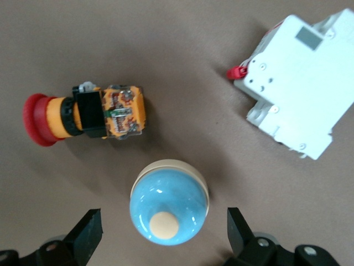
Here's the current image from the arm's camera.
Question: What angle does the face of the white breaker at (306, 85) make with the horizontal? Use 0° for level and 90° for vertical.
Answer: 0 degrees.

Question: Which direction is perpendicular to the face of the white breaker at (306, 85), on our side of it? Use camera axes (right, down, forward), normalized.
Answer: (-0.08, 0.21, -0.97)

